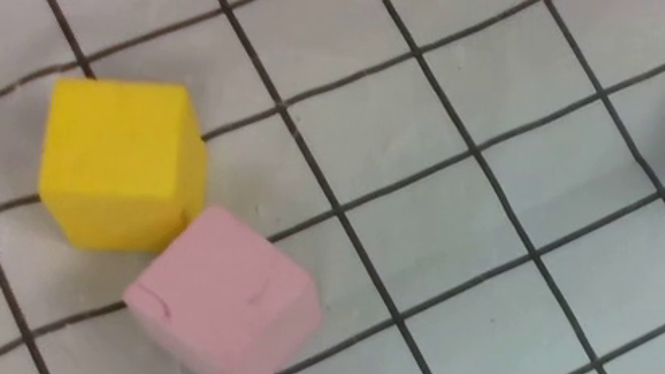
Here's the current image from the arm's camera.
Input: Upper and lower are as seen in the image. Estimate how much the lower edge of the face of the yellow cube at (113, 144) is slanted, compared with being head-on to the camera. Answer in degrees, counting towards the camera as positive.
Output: 29
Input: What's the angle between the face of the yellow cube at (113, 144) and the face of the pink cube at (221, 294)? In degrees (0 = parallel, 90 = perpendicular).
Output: 1°
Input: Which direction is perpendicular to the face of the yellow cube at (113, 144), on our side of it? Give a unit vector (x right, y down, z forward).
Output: (-0.06, -0.44, -0.90)
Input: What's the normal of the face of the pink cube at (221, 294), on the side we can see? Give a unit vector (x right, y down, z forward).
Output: (-0.03, -0.43, -0.90)
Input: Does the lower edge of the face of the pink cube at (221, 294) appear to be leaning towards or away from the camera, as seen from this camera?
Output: Towards the camera
